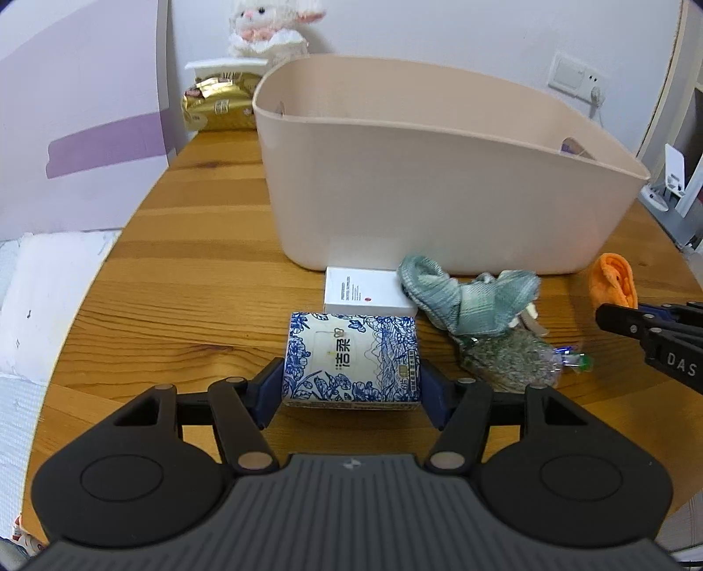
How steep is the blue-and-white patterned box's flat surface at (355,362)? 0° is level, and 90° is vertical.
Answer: 5°.
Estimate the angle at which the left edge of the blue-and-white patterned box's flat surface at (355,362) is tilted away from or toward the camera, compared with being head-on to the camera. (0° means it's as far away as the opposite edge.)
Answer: Toward by 2°.
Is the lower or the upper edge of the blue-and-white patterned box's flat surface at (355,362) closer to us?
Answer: Lower.
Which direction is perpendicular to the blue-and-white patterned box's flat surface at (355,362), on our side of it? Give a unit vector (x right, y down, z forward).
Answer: (0.02, -0.58, -0.81)
